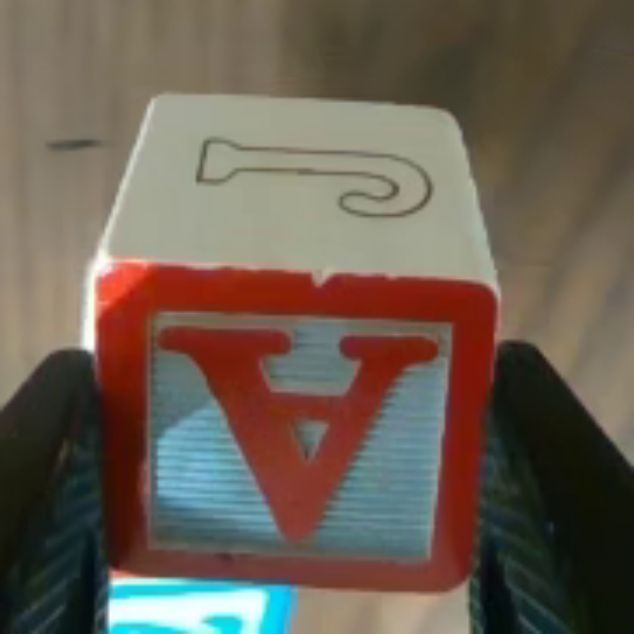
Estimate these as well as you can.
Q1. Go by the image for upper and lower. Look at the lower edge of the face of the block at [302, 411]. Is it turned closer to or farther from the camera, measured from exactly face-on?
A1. Farther

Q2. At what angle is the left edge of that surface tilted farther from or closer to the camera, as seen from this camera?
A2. Closer by 3°

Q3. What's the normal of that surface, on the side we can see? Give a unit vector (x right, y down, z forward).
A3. (0.05, 0.53, -0.85)

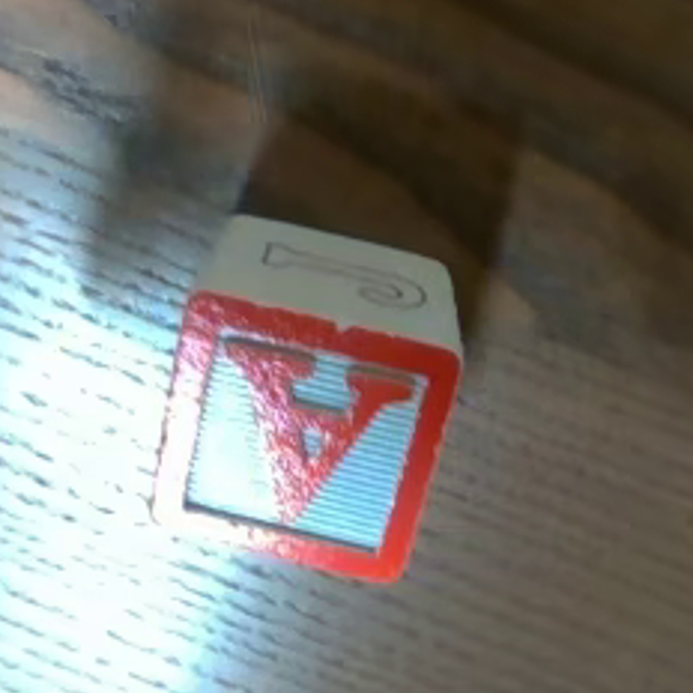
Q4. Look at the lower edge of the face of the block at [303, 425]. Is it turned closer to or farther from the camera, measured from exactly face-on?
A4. Farther

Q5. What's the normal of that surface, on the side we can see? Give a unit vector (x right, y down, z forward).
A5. (-0.03, 0.39, -0.92)

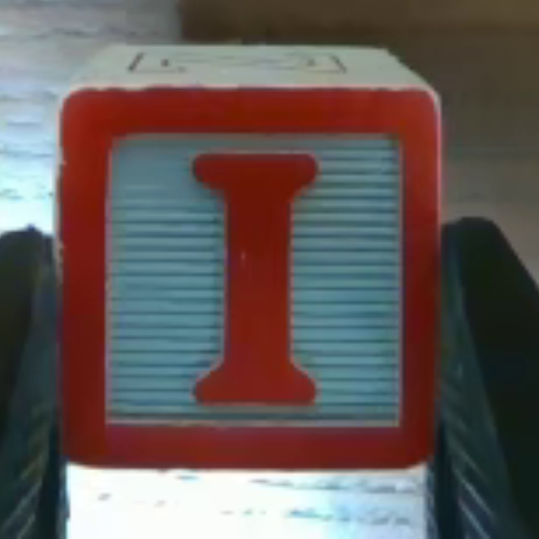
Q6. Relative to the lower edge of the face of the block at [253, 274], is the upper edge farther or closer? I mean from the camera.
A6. Closer

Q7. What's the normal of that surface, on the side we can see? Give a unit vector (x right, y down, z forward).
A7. (0.05, 0.27, -0.96)

